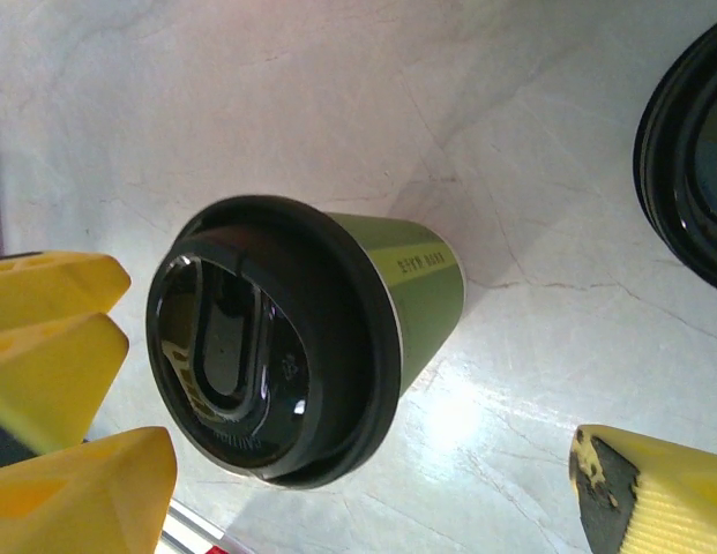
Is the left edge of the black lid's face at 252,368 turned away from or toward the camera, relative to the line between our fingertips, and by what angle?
away by 29 degrees
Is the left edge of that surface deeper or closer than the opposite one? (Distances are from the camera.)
deeper
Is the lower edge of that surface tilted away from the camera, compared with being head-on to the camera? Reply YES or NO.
YES
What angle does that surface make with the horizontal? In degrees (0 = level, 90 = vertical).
0 degrees
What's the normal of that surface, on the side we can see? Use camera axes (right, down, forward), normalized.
x=-0.51, y=0.17, z=-0.85
